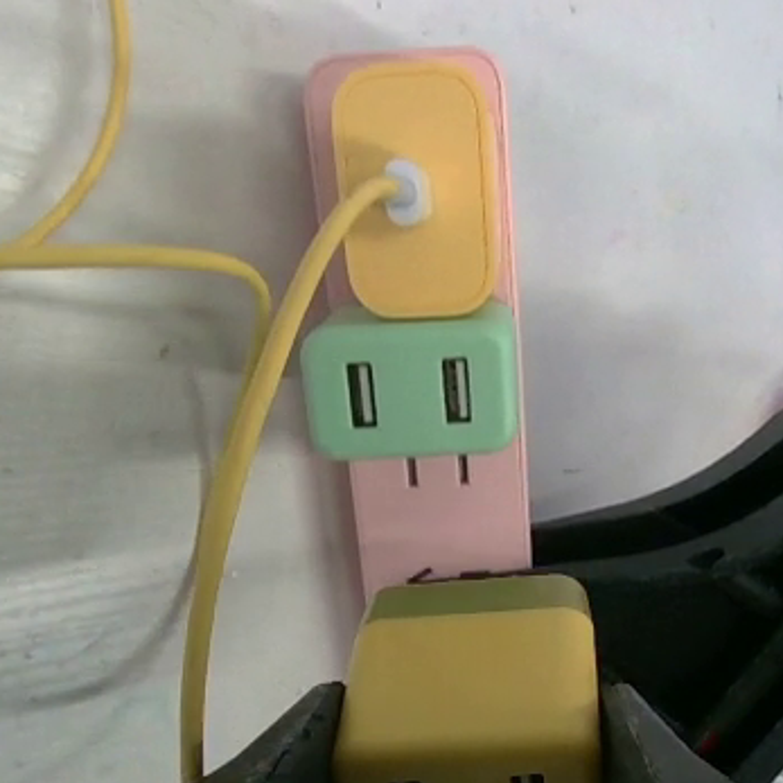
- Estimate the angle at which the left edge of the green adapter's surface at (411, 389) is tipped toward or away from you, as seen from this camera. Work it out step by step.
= Normal (right, down, forward): [-0.10, 0.24, -0.97]
Result: away from me by 4°
